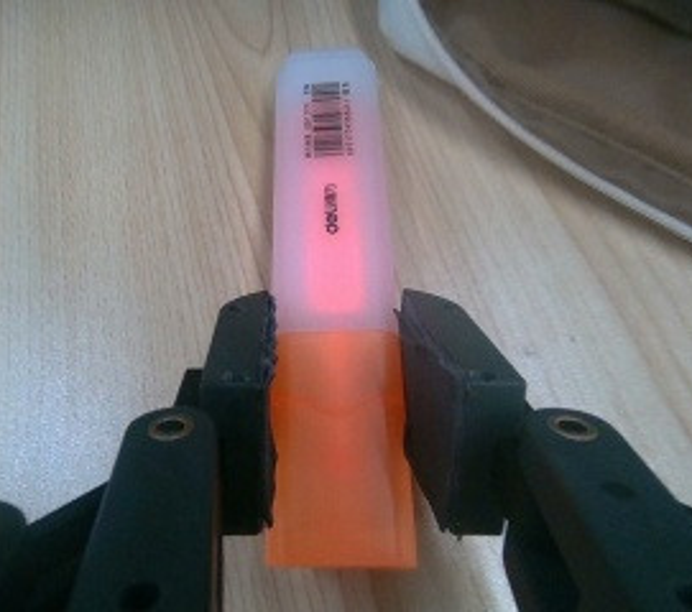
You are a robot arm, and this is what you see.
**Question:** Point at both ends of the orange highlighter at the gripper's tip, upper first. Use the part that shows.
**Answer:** (x=327, y=50) and (x=345, y=566)

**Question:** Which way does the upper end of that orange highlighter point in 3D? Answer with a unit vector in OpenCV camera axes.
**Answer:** x=-0.04, y=-0.87, z=0.49

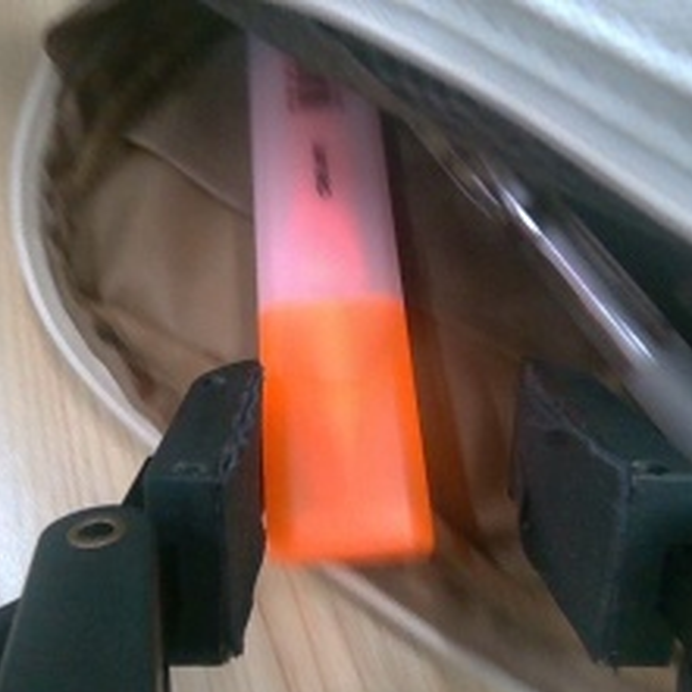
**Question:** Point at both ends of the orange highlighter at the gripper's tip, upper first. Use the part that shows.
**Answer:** (x=298, y=36) and (x=358, y=562)

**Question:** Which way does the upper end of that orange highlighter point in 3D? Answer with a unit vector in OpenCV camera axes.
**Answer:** x=-0.11, y=-0.91, z=0.39

